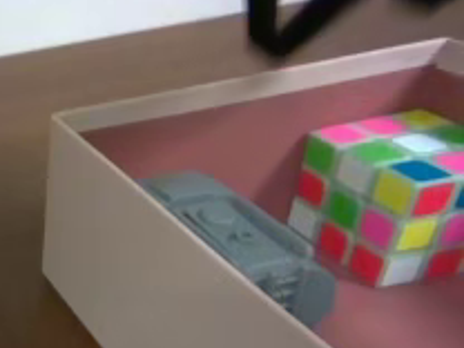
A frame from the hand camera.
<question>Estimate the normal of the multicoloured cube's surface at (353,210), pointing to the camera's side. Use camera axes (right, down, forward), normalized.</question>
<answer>(-0.80, 0.20, -0.57)</answer>
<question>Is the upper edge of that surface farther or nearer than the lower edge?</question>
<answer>nearer</answer>
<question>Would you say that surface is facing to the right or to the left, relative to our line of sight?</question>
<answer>left</answer>
